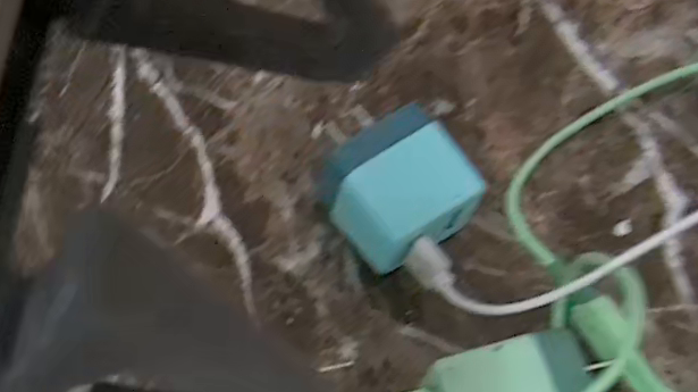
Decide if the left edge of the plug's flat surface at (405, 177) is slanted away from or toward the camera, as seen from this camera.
toward the camera

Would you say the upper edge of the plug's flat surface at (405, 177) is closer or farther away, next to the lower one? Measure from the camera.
farther away

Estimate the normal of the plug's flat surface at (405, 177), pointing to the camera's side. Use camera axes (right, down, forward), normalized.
(0.17, -0.56, -0.81)

